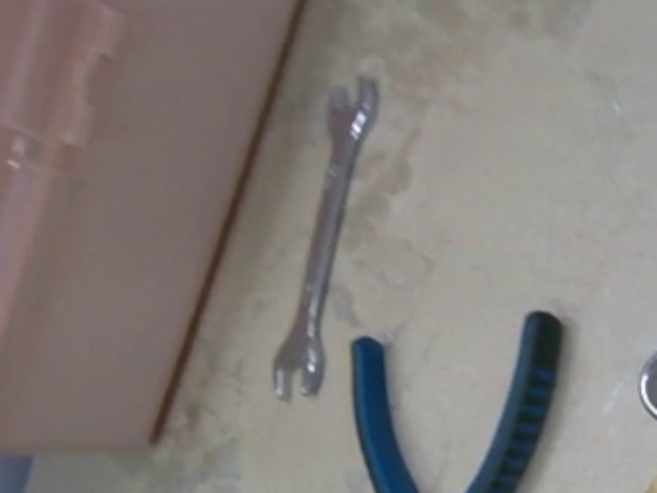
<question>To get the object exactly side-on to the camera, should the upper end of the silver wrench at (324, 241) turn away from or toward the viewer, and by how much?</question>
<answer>turn it toward the viewer by 8 degrees</answer>
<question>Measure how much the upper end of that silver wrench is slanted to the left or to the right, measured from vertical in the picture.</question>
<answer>right by 11 degrees</answer>
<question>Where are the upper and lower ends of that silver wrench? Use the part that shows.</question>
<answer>(357, 74) and (292, 401)</answer>
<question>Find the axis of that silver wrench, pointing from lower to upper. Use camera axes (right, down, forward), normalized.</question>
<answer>(0.21, -0.97, 0.13)</answer>
